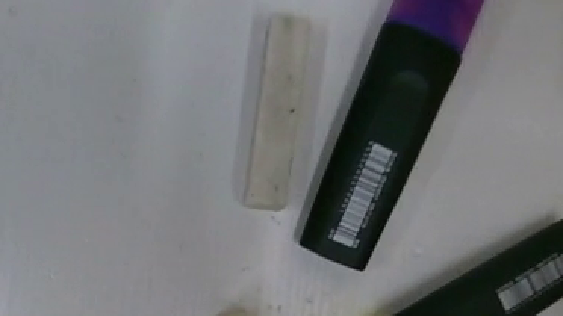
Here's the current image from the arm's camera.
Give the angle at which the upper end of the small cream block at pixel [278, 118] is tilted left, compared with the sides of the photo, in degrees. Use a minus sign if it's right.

-9

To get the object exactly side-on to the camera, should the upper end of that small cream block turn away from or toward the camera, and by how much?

Turn it 12 degrees toward the camera.

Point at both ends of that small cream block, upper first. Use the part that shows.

[294, 16] and [264, 209]

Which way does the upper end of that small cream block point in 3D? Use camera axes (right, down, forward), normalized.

(0.16, -0.97, 0.16)

